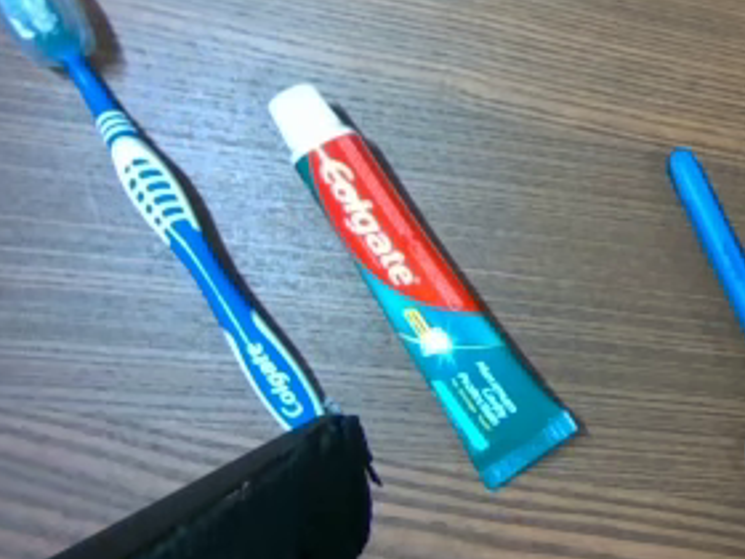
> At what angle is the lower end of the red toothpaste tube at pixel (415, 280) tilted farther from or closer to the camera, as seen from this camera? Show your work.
Ends: lower (536, 461); upper (288, 89)
Axis, upper to lower (right, down, forward): [0.53, 0.84, -0.13]
Result: 7 degrees closer to the camera.
